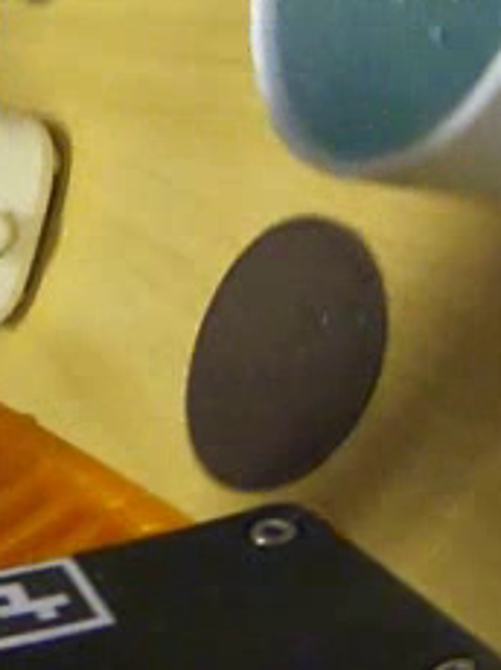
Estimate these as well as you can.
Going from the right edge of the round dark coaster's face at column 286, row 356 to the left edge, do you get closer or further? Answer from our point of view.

further

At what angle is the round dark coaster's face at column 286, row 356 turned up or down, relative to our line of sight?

up by 1°

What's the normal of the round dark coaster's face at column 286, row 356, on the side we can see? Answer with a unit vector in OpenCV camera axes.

(-0.82, -0.03, -0.58)

